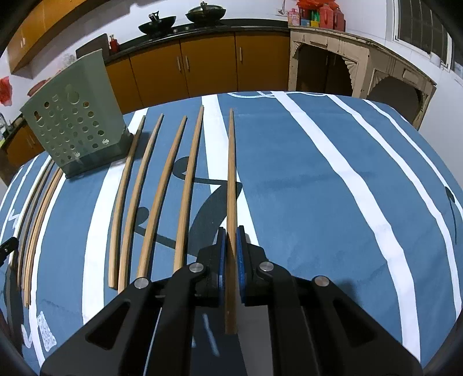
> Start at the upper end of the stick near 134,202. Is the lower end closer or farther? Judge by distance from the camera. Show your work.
Ends: lower 122,293; upper 162,114
Axis, upper to lower (right, down, forward): (0.12, 0.77, -0.62)
Result: Closer.
